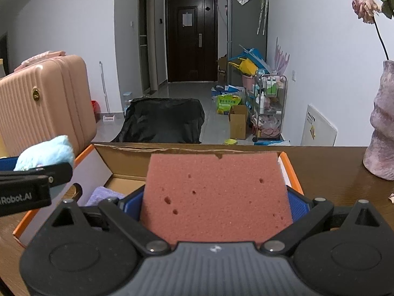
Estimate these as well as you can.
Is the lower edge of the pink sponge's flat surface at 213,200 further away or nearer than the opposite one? Nearer
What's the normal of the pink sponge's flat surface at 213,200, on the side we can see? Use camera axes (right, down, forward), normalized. x=-0.01, y=-0.65, z=-0.76
